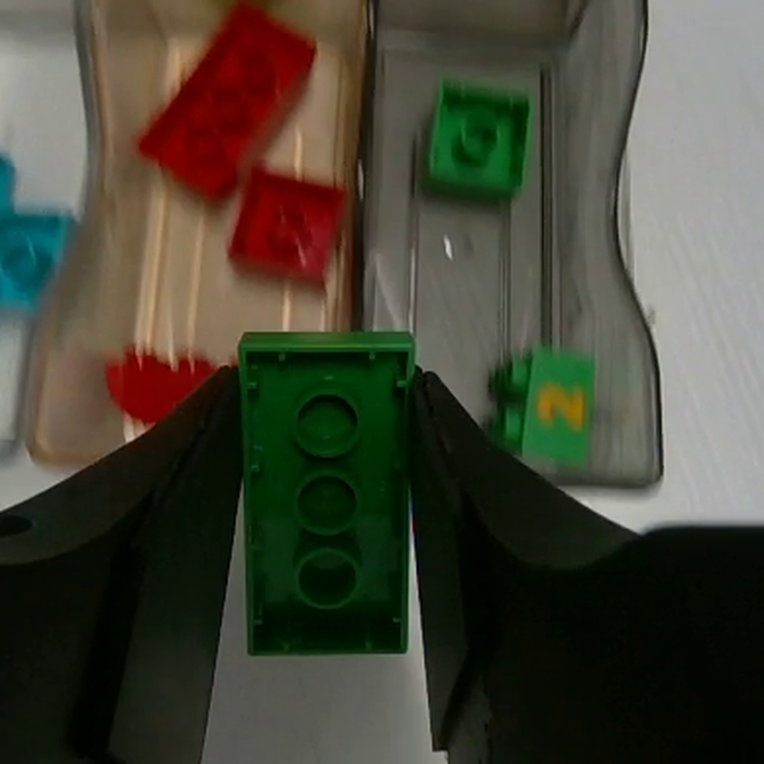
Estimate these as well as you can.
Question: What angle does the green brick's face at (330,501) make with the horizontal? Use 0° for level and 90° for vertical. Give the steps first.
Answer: Normal (right, down, forward): (0.05, 0.21, -0.98)
Up: (0.03, -0.10, -0.99)
Result: 18°

